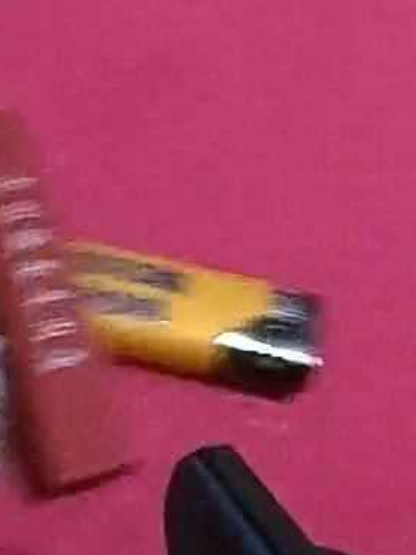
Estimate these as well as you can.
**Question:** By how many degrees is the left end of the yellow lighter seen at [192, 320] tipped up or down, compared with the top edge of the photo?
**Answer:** 16° up.

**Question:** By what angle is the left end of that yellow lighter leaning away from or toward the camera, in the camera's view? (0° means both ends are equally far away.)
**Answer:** 12° toward.

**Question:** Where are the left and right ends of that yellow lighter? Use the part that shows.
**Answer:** [61, 283] and [322, 357]

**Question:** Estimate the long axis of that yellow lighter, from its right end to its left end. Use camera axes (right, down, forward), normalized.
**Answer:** x=-0.94, y=-0.27, z=-0.20

